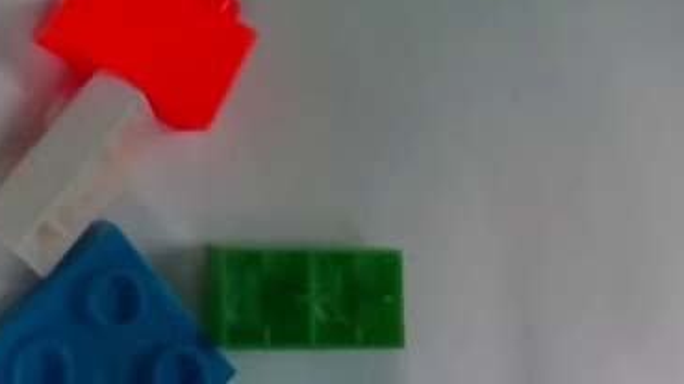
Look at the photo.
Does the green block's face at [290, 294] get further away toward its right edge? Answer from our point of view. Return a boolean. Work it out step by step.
Normal (right, down, forward): [0.31, -0.09, -0.95]
Result: True
